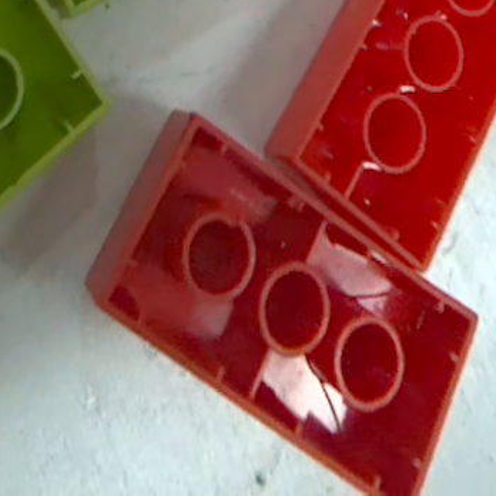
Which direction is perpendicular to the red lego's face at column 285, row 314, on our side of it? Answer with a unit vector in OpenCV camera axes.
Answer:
(0.28, 0.08, -0.96)
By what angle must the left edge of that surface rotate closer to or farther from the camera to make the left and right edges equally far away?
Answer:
turn it farther from the camera by 18 deg
